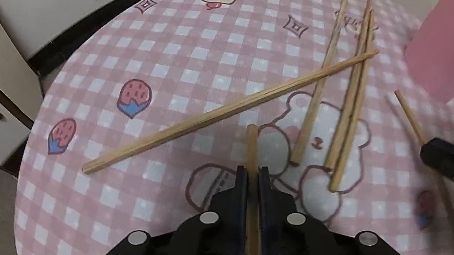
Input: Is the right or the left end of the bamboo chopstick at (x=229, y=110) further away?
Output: Right
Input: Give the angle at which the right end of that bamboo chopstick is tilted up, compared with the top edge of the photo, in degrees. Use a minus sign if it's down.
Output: 22
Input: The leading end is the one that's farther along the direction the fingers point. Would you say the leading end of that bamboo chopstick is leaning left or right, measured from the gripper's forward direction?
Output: Right
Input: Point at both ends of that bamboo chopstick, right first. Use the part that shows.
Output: (x=378, y=52) and (x=82, y=171)
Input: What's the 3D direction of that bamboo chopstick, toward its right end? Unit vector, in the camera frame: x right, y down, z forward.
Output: [0.90, -0.38, 0.19]
